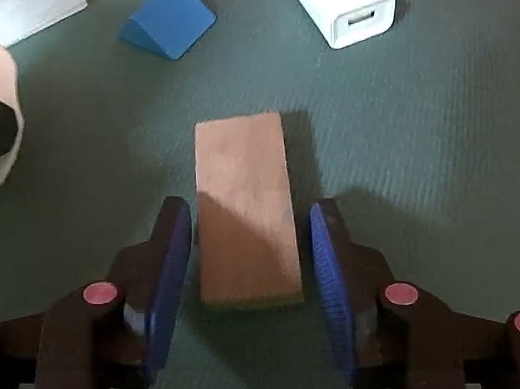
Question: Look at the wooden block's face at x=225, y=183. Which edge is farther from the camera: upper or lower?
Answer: upper

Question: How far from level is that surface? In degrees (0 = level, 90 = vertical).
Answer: 2°

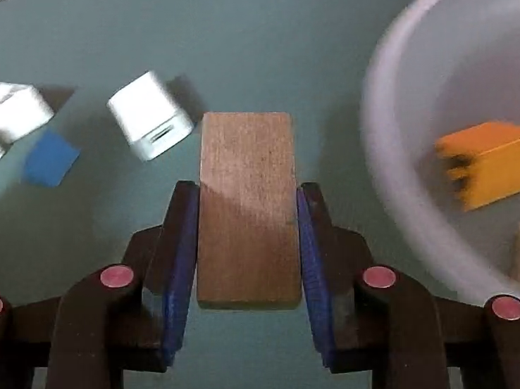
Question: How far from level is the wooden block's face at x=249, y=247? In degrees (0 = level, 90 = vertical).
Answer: 24°

